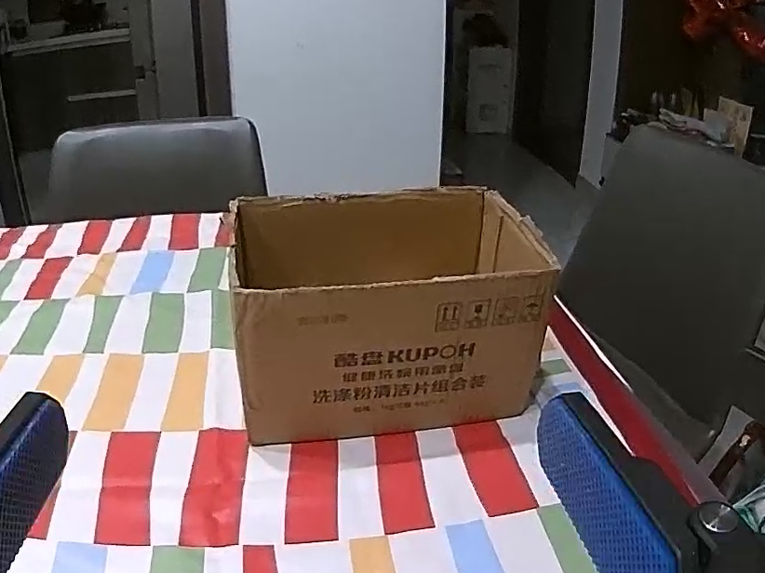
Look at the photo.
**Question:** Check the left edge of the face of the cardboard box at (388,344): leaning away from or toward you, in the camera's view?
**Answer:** Toward.

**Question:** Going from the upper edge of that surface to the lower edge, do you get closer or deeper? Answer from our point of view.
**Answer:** Deeper.

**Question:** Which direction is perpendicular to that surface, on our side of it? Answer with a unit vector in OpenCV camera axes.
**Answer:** (0.19, 0.56, -0.81)

